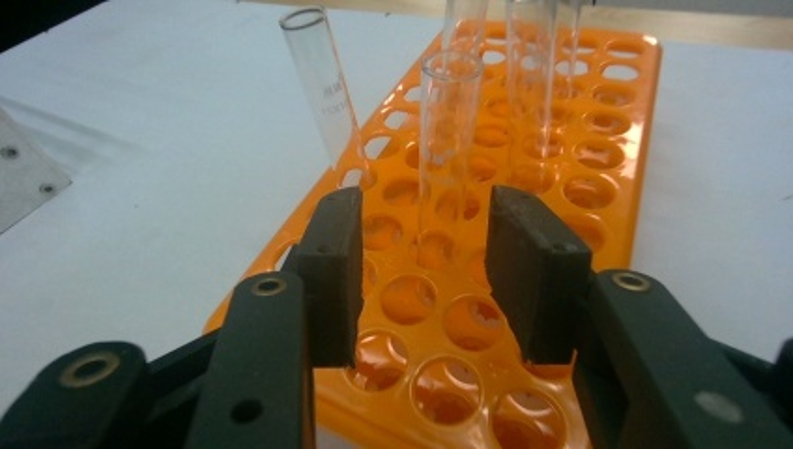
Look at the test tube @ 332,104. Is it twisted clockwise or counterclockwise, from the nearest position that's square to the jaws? Counterclockwise
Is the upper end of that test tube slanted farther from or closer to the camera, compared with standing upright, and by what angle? 6° closer to the camera
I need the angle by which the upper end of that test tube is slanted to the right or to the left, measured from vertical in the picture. 17° to the left
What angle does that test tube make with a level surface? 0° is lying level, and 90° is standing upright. 84°
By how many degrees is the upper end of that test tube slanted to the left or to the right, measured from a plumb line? 1° to the left
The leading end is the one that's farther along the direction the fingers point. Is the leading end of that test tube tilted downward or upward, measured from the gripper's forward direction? Downward
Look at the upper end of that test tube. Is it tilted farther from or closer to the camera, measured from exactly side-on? Closer to the camera
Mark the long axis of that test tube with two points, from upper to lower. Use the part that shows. 304,8 and 358,189
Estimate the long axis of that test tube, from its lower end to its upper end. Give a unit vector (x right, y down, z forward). x=-0.11, y=-0.56, z=-0.82
